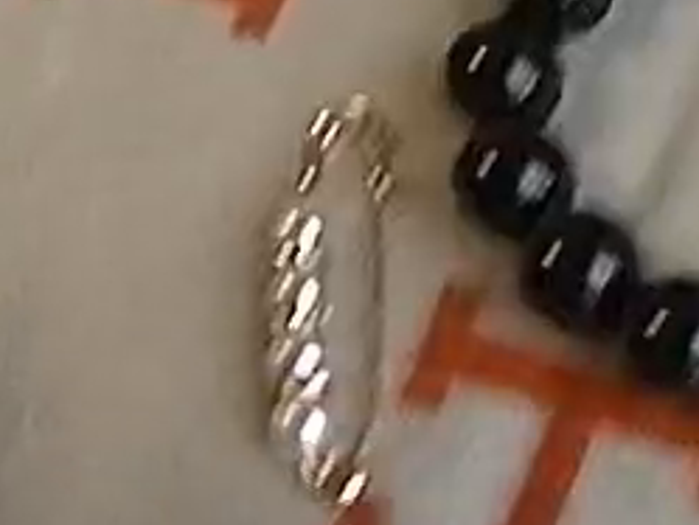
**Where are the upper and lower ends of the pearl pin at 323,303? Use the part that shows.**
340,98 and 308,508

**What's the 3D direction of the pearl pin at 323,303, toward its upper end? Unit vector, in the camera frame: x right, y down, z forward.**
(0.06, -0.88, 0.46)

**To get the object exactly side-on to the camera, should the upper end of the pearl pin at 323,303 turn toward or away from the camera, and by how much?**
turn it 26° toward the camera

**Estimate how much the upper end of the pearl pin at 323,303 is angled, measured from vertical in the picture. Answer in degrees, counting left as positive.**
-4

